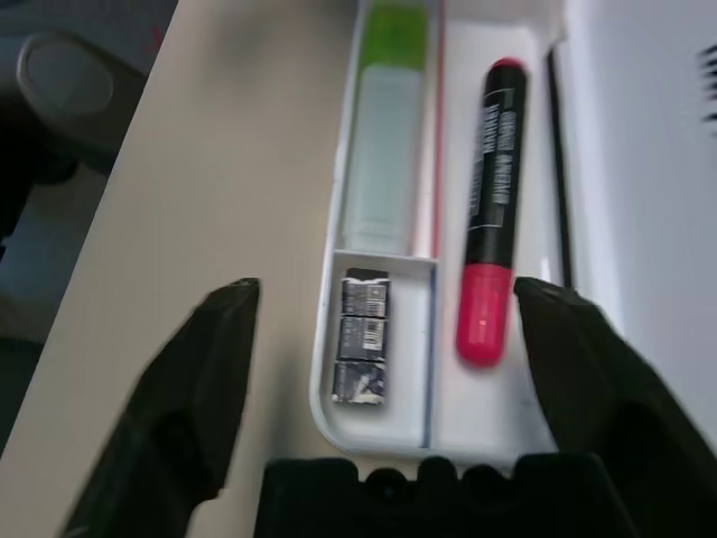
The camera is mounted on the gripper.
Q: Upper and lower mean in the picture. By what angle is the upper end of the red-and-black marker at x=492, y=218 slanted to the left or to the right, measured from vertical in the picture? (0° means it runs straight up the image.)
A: 5° right.
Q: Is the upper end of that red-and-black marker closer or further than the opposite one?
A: Further.
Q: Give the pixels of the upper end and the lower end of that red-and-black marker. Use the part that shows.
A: x=507, y=58 and x=478, y=366
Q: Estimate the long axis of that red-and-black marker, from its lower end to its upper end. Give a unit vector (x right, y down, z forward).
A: x=0.18, y=-0.94, z=0.29
